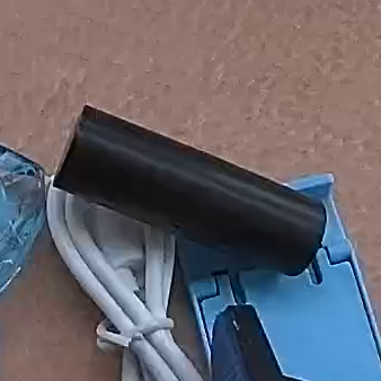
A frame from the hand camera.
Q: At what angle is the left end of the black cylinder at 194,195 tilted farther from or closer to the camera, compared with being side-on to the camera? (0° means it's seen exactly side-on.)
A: Closer by 16 degrees.
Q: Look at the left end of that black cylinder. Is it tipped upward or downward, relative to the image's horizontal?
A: Up.
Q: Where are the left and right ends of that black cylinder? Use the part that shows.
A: 66,145 and 322,245
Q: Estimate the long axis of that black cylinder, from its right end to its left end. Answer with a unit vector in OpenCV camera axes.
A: x=-0.90, y=-0.35, z=-0.26
